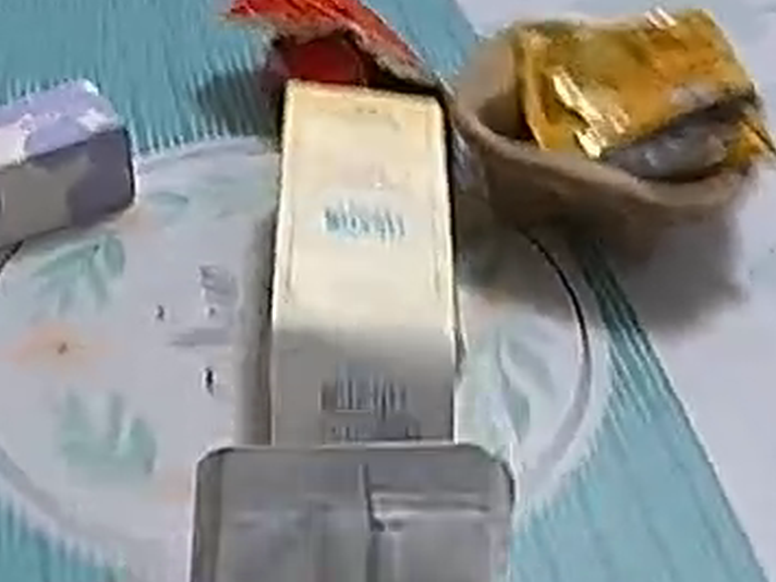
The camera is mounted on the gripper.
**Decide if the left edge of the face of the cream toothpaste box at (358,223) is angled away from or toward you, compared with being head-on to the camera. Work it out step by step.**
Normal (right, down, forward): [0.13, -0.72, -0.68]
Result: Toward.

